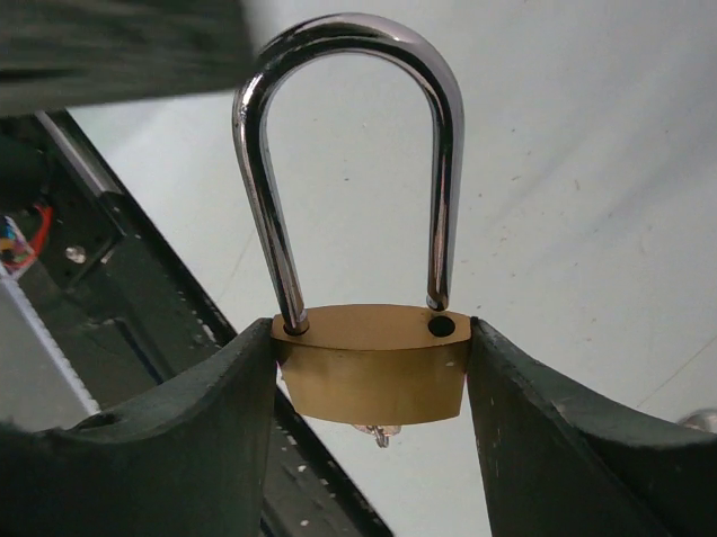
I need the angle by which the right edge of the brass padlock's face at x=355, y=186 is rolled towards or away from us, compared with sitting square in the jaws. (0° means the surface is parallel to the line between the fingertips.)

Towards by 15°

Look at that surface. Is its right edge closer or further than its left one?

Closer

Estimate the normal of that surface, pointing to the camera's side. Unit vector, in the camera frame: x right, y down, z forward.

(-0.29, -0.02, -0.96)

